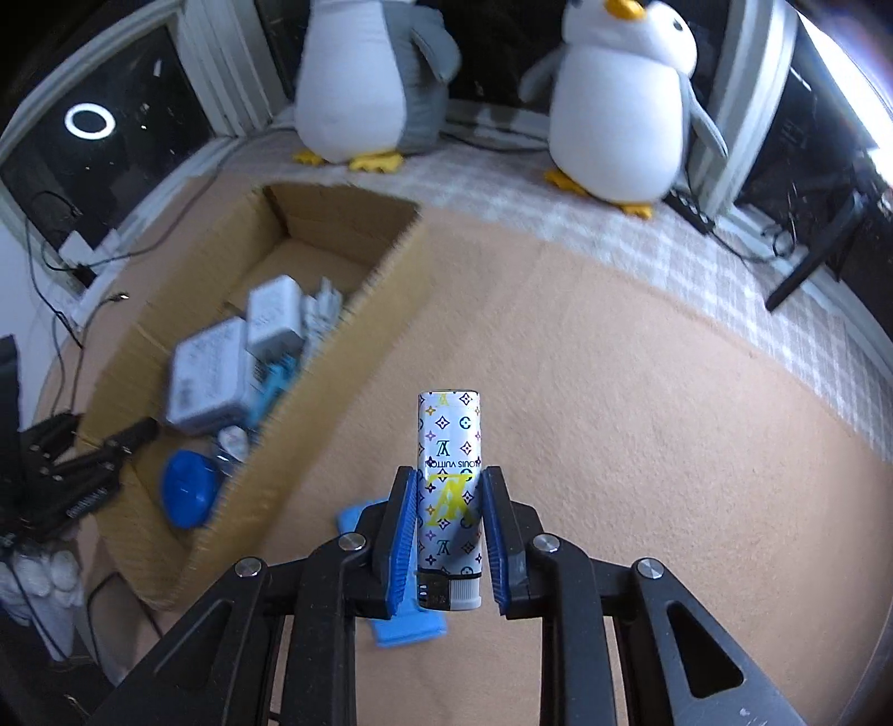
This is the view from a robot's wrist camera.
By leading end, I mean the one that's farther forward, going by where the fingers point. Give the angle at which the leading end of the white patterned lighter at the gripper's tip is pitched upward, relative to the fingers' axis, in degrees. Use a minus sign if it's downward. 60
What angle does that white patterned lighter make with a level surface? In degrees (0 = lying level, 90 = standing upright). 8 degrees
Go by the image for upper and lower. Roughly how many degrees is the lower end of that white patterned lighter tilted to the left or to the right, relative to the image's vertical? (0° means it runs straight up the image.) Left by 1 degree
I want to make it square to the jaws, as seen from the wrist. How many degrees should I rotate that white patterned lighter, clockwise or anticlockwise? Turn it anticlockwise by 1 degree
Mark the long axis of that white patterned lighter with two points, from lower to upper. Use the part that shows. (445, 611) and (450, 389)
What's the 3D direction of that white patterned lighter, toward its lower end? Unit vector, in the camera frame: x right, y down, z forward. (-0.02, 0.94, -0.34)
